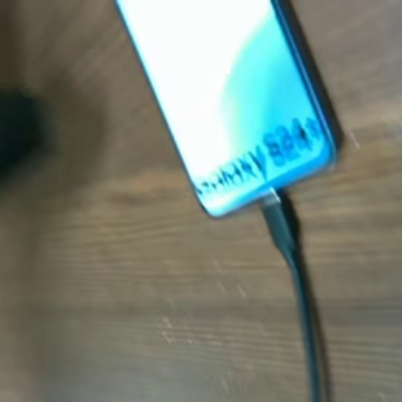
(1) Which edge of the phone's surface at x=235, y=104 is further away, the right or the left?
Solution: left
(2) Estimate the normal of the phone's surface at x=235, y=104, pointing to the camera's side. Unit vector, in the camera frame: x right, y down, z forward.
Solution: x=-0.70, y=0.21, z=-0.68
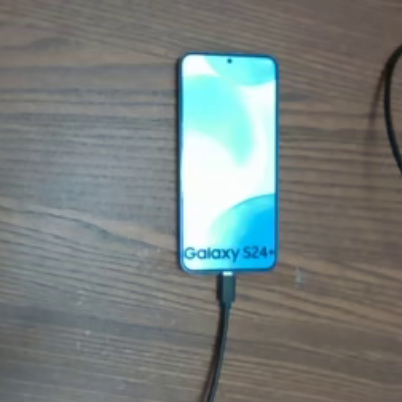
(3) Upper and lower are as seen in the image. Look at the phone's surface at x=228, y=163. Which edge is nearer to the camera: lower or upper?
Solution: lower
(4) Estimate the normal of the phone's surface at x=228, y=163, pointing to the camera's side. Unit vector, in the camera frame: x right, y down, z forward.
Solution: x=0.36, y=-0.09, z=-0.93
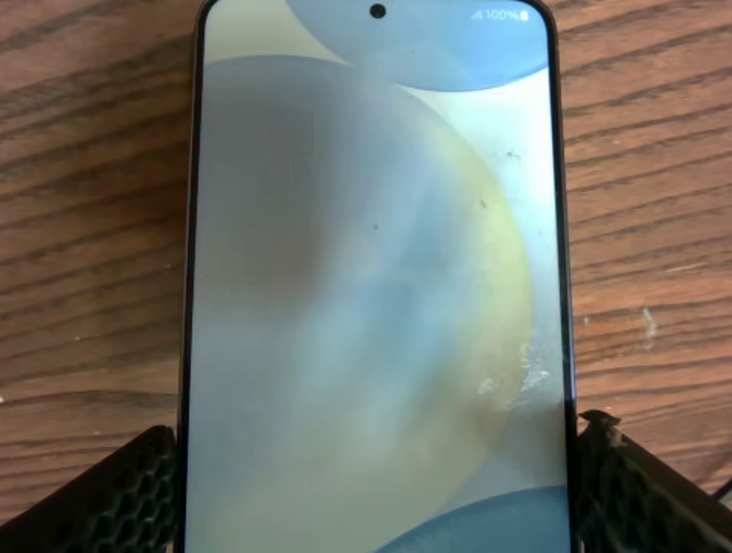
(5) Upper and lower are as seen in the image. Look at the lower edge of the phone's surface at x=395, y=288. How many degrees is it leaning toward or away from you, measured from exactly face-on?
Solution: 4° toward
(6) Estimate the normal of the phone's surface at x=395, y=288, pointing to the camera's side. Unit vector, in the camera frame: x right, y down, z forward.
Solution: x=0.05, y=-0.09, z=-0.99
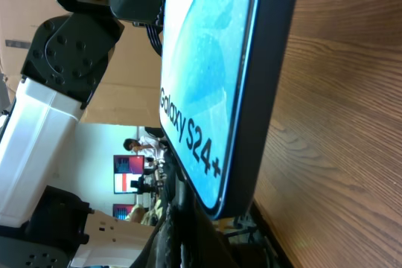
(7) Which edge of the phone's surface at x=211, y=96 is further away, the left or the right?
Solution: left
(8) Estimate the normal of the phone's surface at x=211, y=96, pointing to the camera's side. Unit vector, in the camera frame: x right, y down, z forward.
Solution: x=-0.93, y=-0.02, z=-0.37
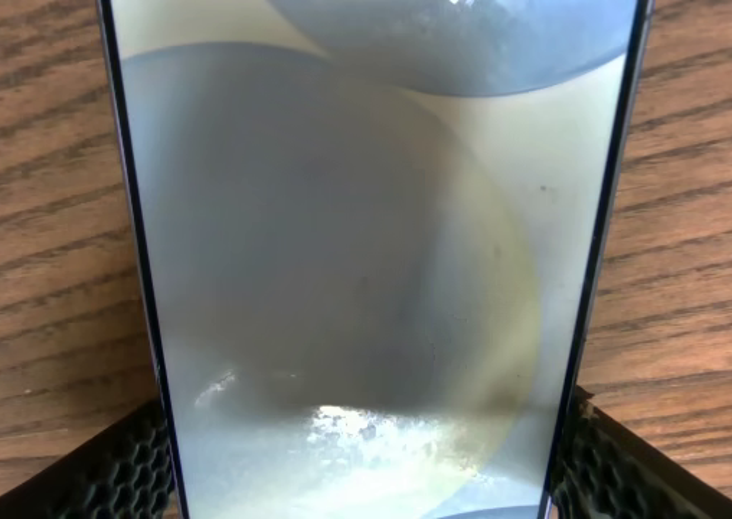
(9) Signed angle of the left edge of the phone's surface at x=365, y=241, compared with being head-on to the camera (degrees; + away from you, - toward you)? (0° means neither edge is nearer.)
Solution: -1
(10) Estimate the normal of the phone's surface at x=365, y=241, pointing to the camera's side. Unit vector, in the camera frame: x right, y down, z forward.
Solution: x=0.02, y=0.33, z=-0.94
